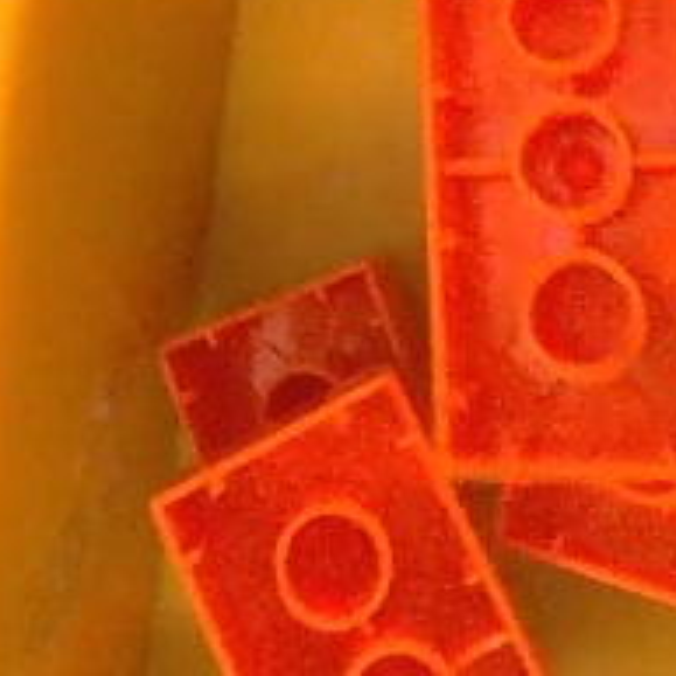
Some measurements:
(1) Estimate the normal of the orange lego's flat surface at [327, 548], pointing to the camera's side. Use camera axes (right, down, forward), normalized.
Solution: [-0.13, 0.16, -0.98]
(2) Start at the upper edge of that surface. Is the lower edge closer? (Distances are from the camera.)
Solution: nope
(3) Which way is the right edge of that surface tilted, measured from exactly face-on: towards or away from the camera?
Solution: towards
